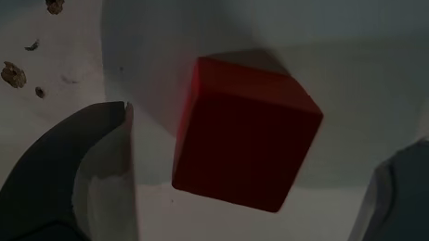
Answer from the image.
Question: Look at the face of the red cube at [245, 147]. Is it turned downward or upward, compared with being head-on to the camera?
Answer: Downward

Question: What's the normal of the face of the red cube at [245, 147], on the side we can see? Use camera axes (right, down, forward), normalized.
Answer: (0.05, 0.38, -0.92)

